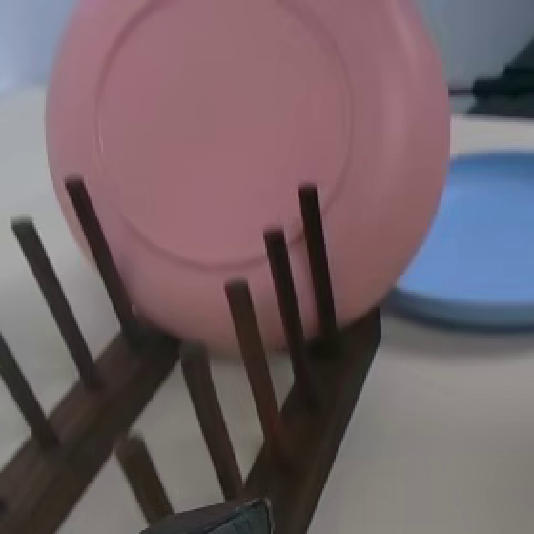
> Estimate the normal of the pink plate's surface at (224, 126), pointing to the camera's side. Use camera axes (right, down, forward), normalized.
(-0.40, 0.02, -0.92)
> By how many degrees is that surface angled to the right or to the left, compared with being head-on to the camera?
left by 26°
